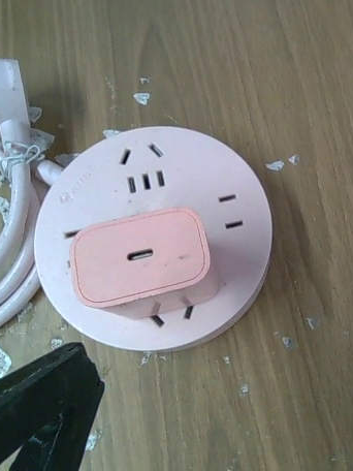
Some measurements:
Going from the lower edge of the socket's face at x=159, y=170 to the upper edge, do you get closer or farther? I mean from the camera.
Farther
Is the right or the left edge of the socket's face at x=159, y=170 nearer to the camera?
Right
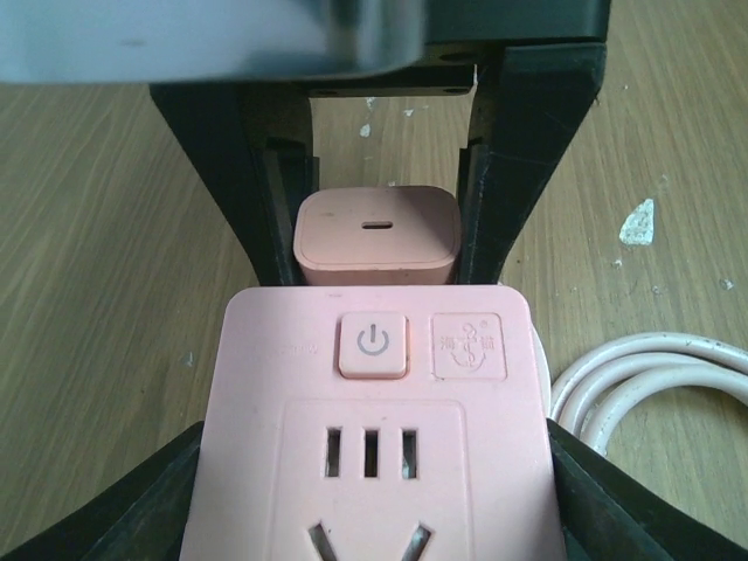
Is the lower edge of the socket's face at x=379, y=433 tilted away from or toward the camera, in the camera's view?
Toward
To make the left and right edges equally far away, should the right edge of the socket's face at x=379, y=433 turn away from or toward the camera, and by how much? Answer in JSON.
{"turn": "away", "degrees": 2}
